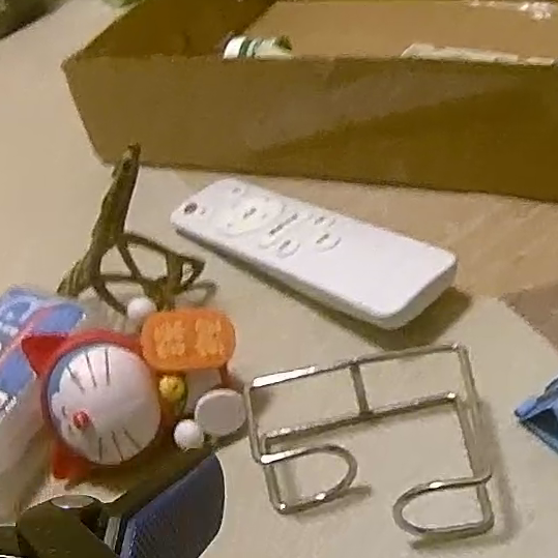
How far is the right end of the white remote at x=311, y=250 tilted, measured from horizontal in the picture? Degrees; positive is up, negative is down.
-23
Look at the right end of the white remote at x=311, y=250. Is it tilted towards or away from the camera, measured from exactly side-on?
Towards
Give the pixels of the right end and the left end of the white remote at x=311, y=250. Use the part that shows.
x=443, y=306 and x=179, y=194
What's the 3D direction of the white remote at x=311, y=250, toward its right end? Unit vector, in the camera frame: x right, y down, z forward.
(0.62, 0.30, -0.73)
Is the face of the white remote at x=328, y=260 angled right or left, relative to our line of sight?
Left
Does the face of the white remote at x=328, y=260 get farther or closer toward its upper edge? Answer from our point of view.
Farther
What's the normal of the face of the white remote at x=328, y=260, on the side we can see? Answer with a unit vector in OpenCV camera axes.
(-0.34, -0.74, -0.58)
